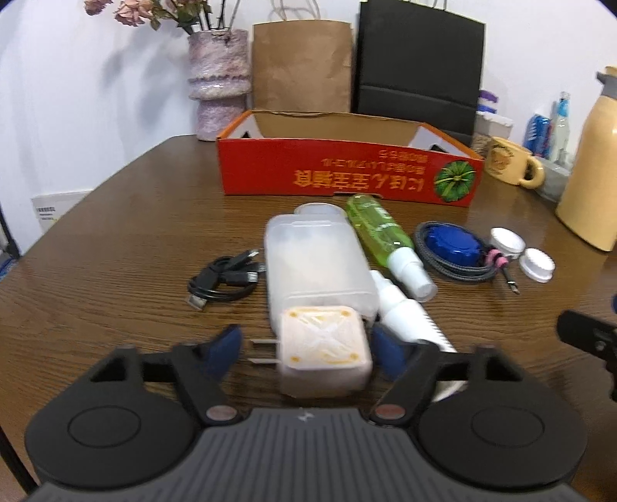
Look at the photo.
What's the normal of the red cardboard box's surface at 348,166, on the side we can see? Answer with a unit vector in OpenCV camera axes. (0.03, 0.63, -0.77)
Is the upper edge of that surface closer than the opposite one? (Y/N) Y
